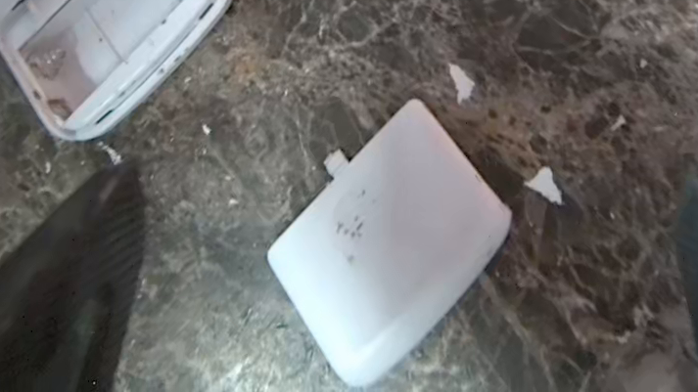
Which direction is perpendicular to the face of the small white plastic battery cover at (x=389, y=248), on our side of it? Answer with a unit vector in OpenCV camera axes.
[-0.25, 0.09, -0.96]
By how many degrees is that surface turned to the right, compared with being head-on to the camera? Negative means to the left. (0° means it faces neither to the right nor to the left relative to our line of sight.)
-11
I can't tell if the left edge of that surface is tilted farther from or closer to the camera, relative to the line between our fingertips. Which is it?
Farther.
